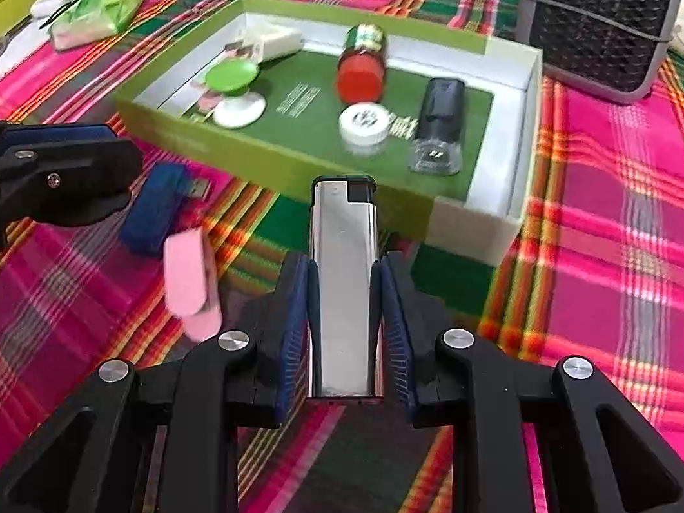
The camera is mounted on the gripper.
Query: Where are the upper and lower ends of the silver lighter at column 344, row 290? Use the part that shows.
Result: column 344, row 176 and column 345, row 403
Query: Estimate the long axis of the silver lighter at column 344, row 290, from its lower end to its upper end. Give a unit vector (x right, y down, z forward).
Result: (0.00, -0.92, 0.39)
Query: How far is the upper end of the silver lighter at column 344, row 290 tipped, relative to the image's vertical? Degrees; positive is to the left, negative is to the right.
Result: 0
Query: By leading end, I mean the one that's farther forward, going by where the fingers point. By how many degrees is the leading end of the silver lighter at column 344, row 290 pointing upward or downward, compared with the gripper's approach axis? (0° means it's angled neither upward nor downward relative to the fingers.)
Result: up by 39 degrees
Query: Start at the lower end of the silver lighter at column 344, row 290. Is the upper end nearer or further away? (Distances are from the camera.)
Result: further away
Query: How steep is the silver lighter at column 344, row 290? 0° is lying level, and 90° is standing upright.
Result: 7 degrees
